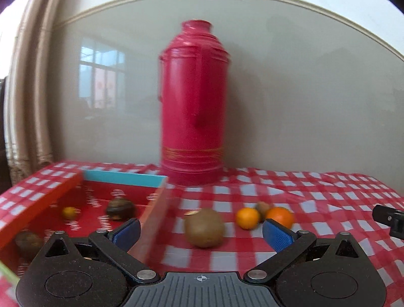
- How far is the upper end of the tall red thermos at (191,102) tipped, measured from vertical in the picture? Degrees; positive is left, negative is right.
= 1
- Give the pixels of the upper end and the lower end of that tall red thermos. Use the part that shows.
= (191,19) and (193,186)
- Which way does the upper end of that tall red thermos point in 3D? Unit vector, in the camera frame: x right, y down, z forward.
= x=-0.01, y=-0.96, z=-0.29
